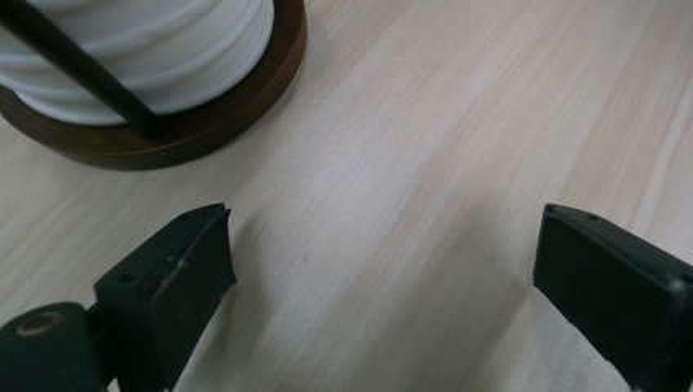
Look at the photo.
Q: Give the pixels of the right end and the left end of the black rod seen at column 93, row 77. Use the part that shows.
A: column 161, row 134 and column 0, row 1
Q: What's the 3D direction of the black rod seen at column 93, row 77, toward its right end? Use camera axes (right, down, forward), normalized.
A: x=0.05, y=0.29, z=0.96
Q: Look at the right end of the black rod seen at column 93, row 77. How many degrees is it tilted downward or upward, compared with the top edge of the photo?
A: 40° down
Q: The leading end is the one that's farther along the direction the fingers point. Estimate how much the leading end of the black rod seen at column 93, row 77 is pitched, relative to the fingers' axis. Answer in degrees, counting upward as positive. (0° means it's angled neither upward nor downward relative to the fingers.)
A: -34
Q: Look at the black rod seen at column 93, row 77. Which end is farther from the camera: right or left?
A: right
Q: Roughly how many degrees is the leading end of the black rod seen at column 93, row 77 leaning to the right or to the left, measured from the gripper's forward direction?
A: 3° right
